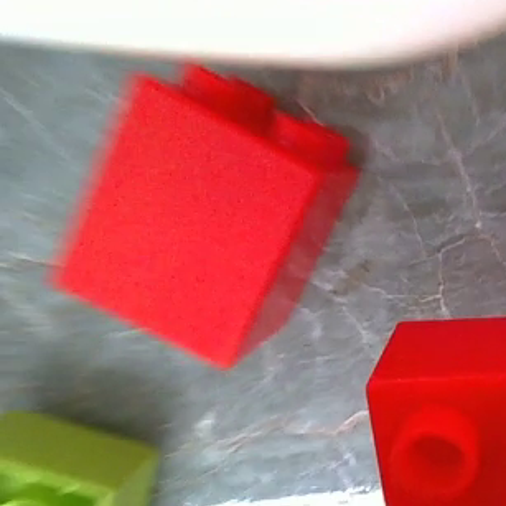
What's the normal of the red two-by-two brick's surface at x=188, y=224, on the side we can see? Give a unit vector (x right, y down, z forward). (-0.36, 0.14, -0.92)
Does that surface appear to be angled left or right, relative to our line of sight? left
